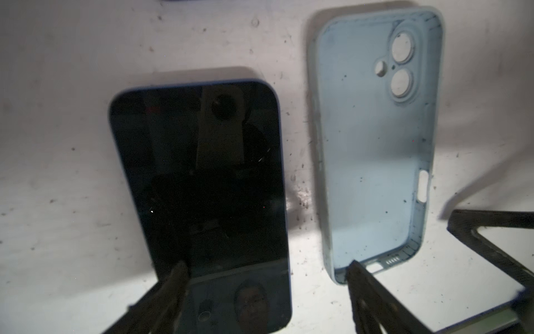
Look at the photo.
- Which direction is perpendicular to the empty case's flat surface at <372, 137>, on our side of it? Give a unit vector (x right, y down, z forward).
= x=0.24, y=0.26, z=-0.94
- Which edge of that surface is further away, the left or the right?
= right
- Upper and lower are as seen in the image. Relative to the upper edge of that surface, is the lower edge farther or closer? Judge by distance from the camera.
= farther
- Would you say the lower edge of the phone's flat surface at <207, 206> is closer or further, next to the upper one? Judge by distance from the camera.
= further
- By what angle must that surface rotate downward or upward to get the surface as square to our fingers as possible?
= turn it 11° down
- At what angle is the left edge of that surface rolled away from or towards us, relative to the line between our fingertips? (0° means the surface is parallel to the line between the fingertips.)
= 11° towards
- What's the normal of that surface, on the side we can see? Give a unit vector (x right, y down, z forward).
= x=0.20, y=0.29, z=-0.94
